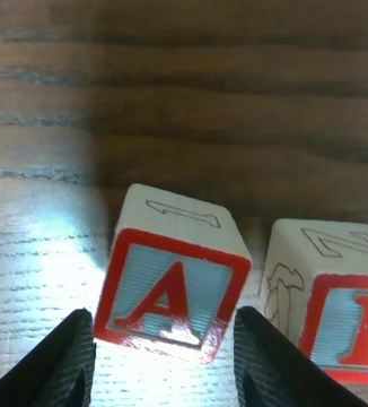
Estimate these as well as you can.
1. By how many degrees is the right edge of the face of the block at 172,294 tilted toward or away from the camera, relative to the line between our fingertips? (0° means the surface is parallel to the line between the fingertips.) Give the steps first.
Normal (right, down, forward): (0.04, 0.27, -0.96)
Line between the fingertips: (1.00, 0.01, 0.06)
Result: 1° toward
